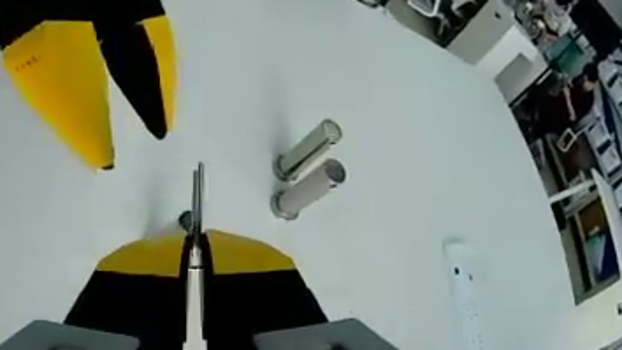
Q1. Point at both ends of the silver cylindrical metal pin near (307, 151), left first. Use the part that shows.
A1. (276, 176) and (337, 124)

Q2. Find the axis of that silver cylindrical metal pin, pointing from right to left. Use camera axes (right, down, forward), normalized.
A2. x=-0.61, y=0.45, z=0.65

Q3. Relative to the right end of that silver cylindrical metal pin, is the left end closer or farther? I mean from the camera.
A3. farther

